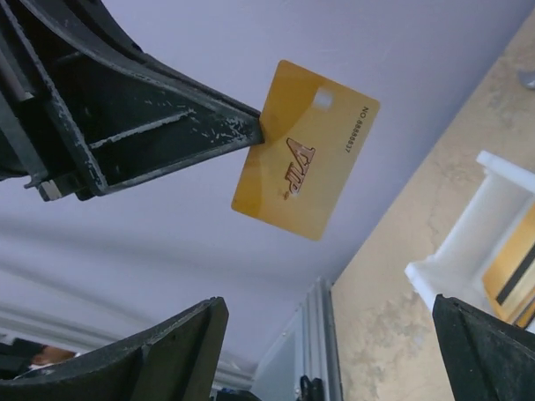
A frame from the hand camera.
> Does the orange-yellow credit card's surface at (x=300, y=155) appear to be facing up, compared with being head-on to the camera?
no
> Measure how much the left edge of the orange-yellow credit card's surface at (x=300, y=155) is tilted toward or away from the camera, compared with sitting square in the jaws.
1° away
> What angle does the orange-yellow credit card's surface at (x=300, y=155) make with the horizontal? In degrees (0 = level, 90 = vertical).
80°
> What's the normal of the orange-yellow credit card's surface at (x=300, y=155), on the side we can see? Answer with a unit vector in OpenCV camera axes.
x=-0.18, y=0.33, z=-0.92
